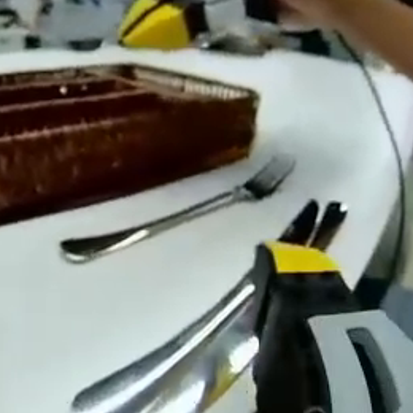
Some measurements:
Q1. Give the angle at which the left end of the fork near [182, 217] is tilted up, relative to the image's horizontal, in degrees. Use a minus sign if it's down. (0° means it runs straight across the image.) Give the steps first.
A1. Ends: left [62, 255]; right [296, 166]
Result: -21

